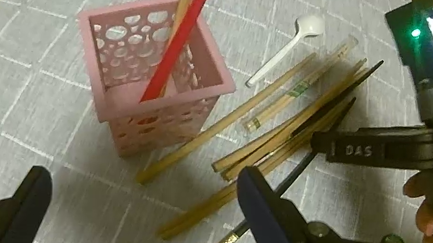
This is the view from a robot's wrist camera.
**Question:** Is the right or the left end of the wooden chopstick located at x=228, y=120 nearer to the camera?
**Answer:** The left end.

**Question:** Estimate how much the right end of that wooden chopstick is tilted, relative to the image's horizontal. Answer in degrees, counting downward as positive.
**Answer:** -35

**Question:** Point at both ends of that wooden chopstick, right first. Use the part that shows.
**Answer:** x=314, y=54 and x=136, y=181

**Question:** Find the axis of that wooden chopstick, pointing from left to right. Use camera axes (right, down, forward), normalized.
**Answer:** (0.74, -0.50, 0.44)

